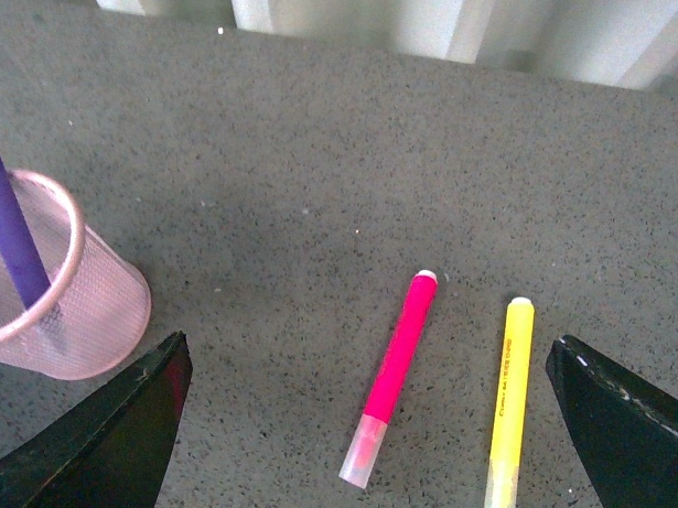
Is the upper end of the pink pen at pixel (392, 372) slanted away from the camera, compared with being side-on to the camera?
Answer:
yes
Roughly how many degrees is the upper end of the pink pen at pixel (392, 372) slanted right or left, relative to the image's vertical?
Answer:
right by 20°
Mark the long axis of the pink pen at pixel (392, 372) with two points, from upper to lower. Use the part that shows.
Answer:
(429, 271) and (352, 483)
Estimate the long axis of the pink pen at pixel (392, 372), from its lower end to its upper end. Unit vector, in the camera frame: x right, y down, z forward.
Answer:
[0.38, -0.83, 0.40]
